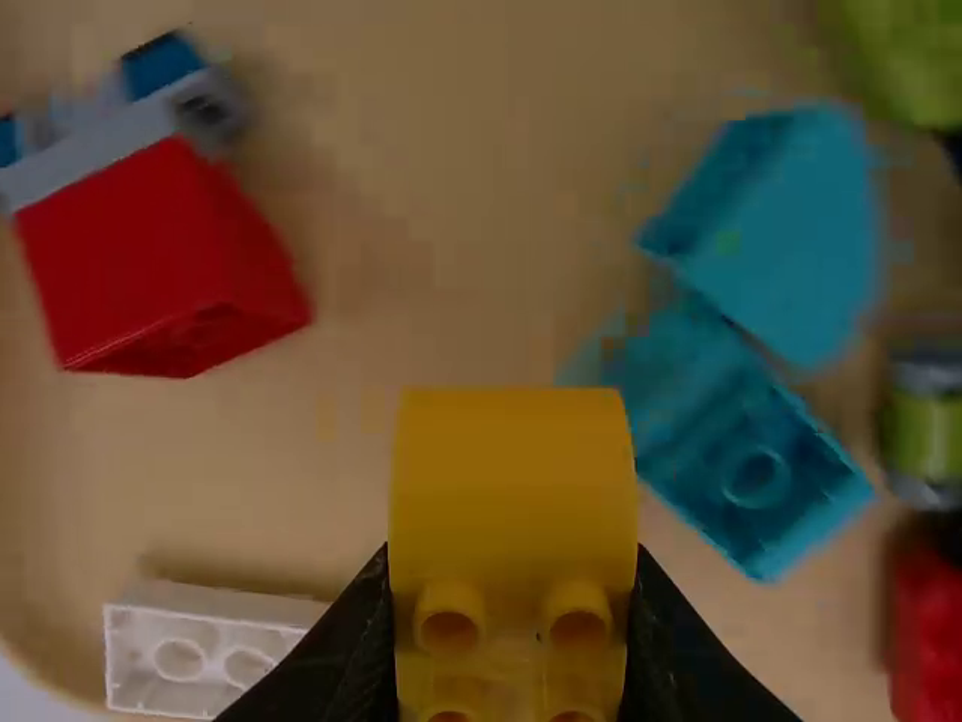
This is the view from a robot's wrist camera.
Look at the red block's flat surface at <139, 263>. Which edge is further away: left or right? left
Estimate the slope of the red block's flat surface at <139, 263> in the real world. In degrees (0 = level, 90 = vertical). 27°
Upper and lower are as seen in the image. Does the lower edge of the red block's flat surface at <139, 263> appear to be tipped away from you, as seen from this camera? no
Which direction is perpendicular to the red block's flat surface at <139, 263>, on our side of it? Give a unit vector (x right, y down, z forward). (-0.11, -0.18, -0.98)
